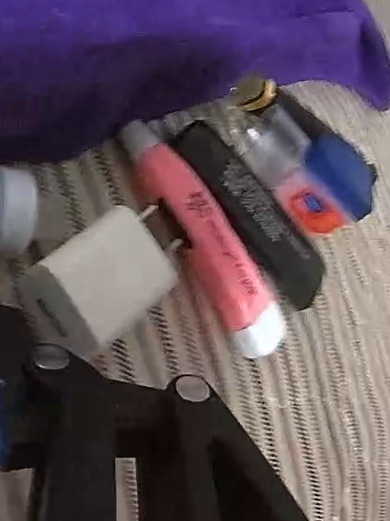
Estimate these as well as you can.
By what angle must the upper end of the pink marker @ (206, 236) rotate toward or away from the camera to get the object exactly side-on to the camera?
turn it 7 degrees away from the camera

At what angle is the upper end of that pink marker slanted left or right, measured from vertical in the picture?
30 degrees left

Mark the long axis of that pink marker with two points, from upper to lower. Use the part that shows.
(133, 122) and (267, 356)

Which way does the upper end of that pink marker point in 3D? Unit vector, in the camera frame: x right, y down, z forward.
(-0.54, -0.83, -0.14)

